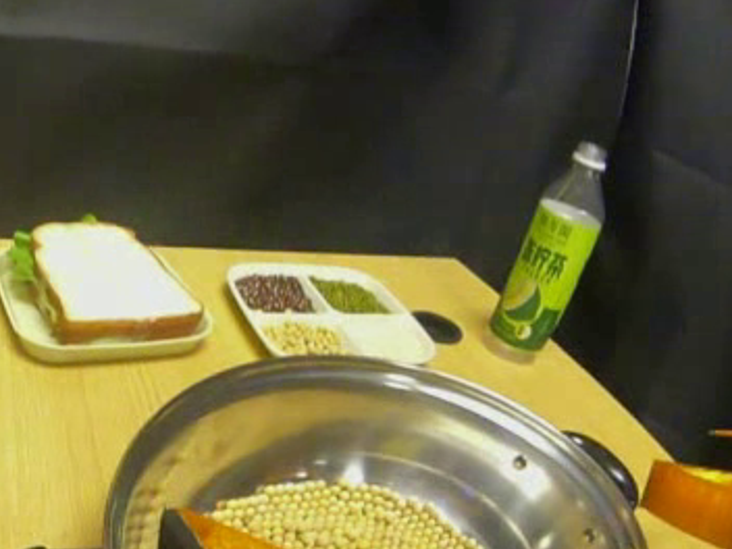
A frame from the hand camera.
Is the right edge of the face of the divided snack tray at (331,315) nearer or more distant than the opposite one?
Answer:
more distant
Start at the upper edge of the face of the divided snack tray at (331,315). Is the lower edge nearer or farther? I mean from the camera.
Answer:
nearer
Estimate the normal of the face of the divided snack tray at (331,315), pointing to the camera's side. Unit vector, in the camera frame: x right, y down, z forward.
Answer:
(0.29, -0.86, -0.43)
